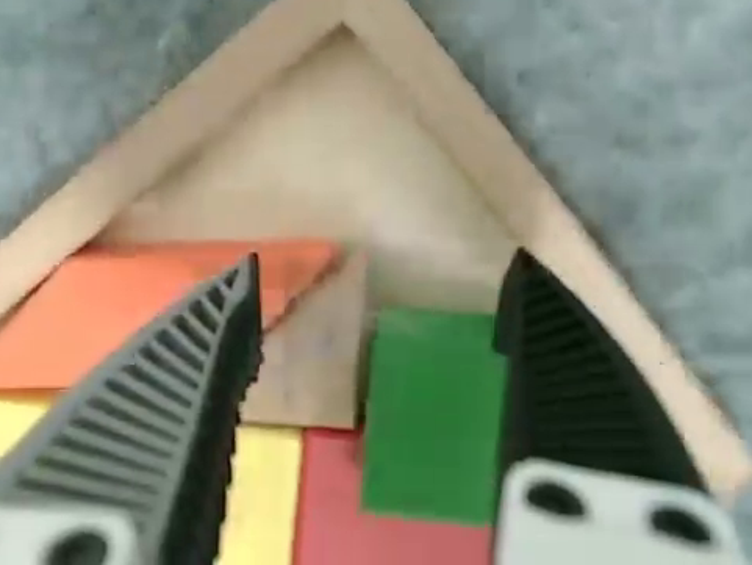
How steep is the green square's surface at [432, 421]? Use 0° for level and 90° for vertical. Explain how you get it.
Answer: Normal (right, down, forward): (-0.03, 0.15, -0.99)
Up: (0.01, 0.35, -0.94)
Result: 12 deg
